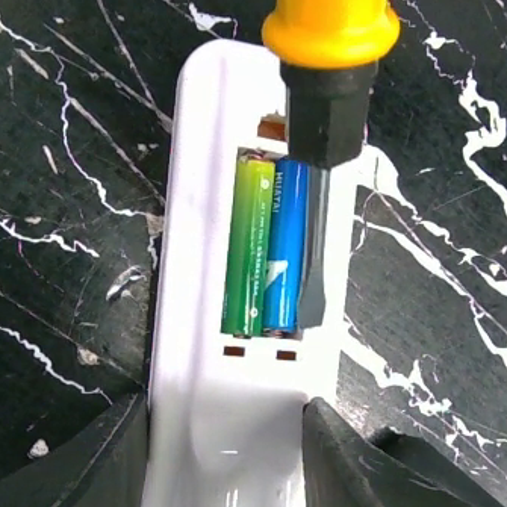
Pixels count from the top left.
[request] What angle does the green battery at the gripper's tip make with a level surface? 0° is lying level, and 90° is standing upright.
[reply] 1 degree
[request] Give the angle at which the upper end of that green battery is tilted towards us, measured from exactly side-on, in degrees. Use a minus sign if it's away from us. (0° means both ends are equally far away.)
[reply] -7
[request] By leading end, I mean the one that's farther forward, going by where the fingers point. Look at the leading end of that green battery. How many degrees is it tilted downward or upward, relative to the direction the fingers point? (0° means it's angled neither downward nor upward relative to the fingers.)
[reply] up by 42 degrees
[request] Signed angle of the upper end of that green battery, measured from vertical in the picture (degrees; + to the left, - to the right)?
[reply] -5
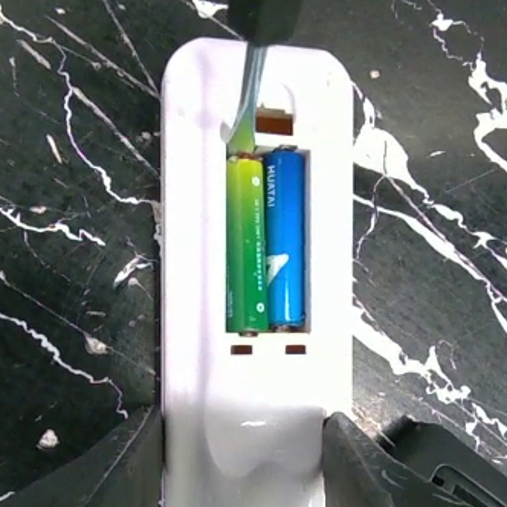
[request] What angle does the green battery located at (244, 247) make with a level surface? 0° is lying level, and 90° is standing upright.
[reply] 1 degree
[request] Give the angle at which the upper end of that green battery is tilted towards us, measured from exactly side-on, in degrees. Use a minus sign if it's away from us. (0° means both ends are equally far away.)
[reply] -8
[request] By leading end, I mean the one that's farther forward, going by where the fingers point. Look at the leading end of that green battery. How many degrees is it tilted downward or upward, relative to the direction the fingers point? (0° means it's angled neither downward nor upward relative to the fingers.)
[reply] up by 43 degrees
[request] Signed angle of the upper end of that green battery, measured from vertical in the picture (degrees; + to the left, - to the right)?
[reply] 3
